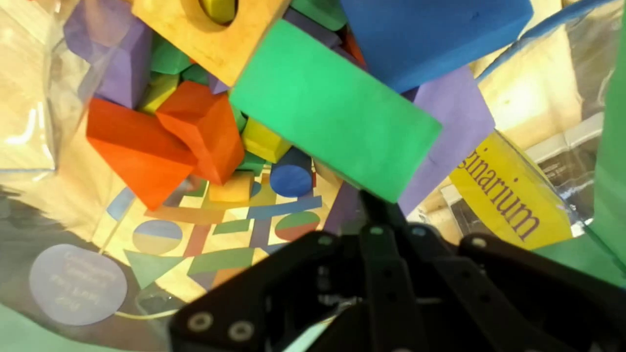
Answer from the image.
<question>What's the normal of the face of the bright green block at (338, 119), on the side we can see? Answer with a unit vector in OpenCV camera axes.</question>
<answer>(-0.03, 0.06, -1.00)</answer>
